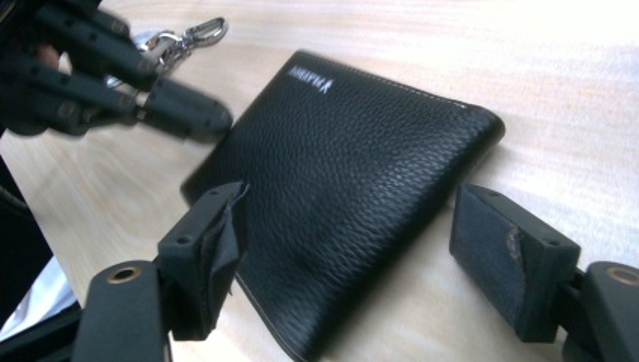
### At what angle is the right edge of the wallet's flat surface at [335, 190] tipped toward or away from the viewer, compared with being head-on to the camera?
27° toward the viewer

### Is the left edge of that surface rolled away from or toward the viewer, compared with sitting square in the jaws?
away from the viewer

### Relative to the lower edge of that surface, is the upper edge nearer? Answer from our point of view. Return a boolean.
false

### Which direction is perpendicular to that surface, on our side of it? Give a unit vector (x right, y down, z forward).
[-0.46, -0.38, -0.80]

